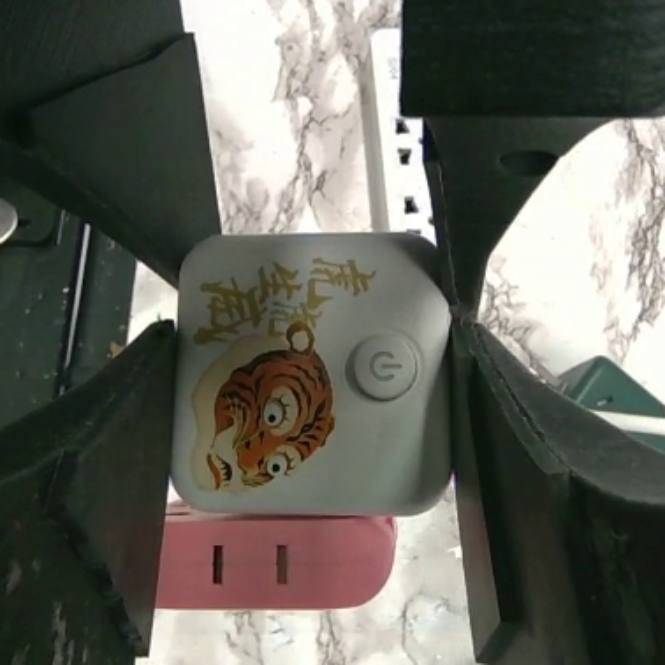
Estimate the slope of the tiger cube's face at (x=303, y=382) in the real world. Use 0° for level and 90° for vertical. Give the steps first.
Normal (right, down, forward): x=-0.10, y=-0.15, z=-0.98
Up: x=0.08, y=-0.24, z=-0.97
Result: 12 degrees.
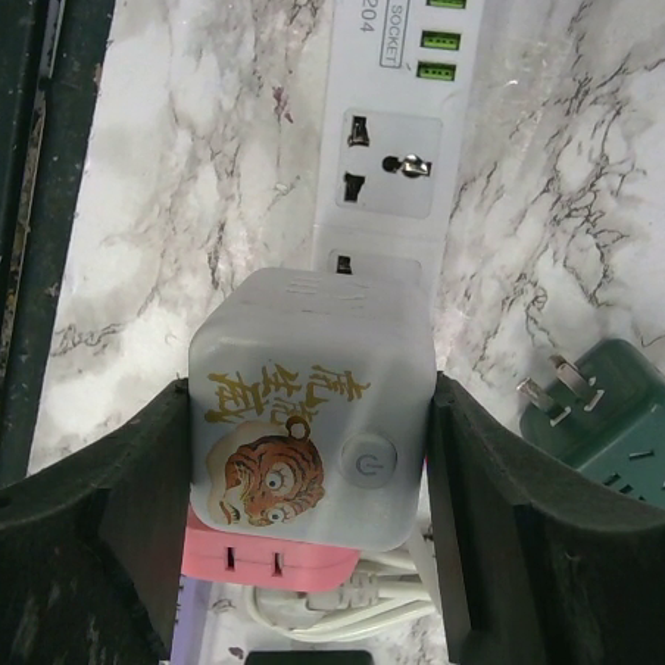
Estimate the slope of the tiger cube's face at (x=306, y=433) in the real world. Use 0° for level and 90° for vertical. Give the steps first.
Normal (right, down, forward): x=-0.08, y=0.32, z=-0.94
Up: x=-0.17, y=0.33, z=-0.93
Result: 6 degrees.
